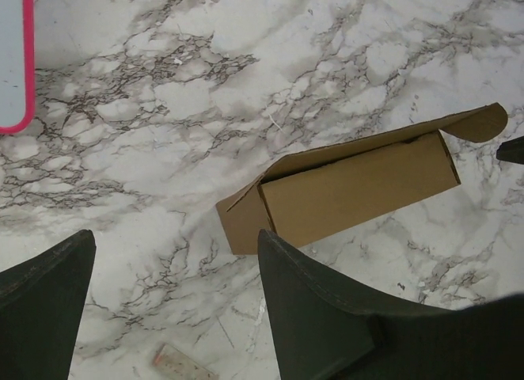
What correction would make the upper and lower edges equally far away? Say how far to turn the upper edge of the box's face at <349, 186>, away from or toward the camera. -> Turn it 16° toward the camera.
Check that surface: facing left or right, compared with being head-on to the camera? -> Right.
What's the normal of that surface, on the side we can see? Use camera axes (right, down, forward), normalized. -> (0.41, -0.21, -0.89)
